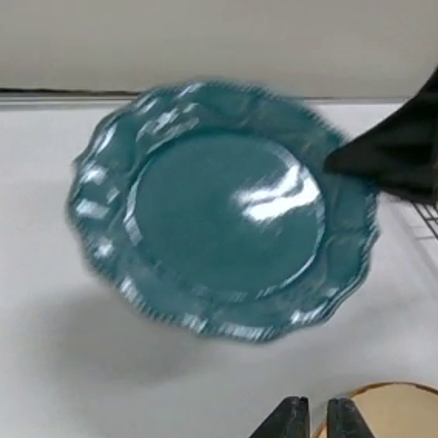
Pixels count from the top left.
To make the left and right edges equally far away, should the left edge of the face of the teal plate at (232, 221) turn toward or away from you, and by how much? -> turn it 8° away from me
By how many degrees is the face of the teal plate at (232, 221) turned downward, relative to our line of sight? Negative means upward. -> -32
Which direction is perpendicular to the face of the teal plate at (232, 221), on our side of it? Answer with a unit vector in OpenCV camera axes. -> x=0.10, y=-0.53, z=-0.84
